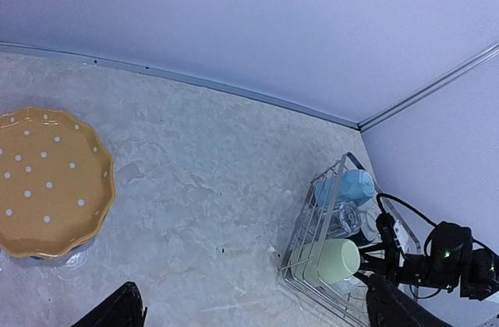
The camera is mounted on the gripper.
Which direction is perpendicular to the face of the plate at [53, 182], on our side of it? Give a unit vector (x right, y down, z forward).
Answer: (0.58, -0.49, -0.65)
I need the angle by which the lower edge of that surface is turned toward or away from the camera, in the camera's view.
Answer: 26° toward the camera
